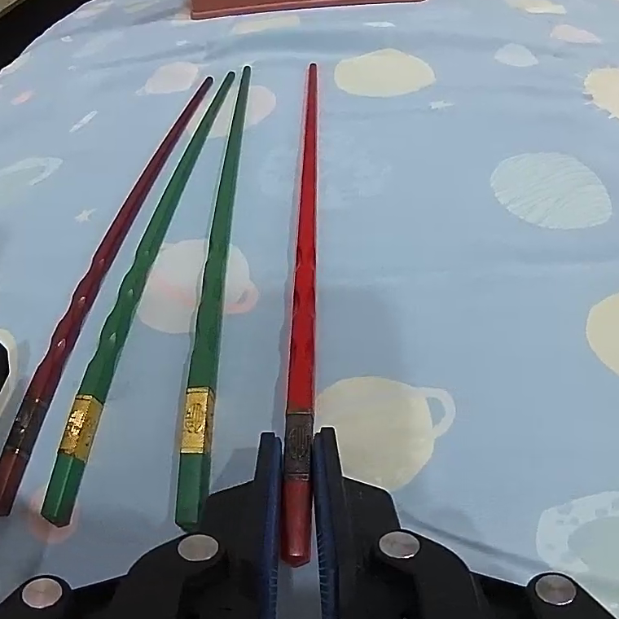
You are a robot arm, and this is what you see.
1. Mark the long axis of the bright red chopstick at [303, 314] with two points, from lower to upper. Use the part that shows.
[294, 565] and [312, 63]
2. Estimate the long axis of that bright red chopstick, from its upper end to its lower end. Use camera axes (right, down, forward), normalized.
(-0.02, 0.79, -0.61)
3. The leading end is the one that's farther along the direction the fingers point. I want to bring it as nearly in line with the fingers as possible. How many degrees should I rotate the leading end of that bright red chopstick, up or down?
turn it down by 39°
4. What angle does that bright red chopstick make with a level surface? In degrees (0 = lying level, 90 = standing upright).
1°
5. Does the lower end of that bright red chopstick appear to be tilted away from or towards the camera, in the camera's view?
towards the camera
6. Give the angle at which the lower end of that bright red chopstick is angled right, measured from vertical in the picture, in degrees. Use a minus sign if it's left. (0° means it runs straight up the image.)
-2
